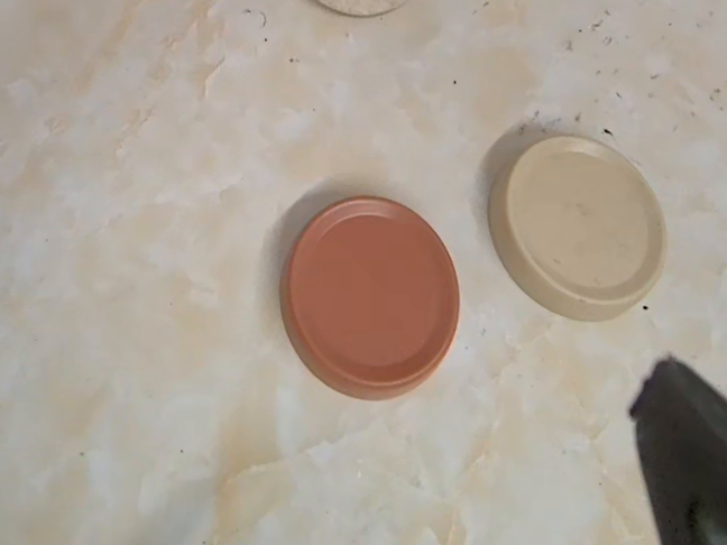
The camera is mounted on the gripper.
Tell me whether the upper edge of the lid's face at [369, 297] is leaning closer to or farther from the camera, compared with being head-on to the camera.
Farther.

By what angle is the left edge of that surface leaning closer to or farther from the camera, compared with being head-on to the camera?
Closer by 11 deg.

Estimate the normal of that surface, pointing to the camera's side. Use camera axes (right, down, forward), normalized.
[0.18, -0.23, -0.96]

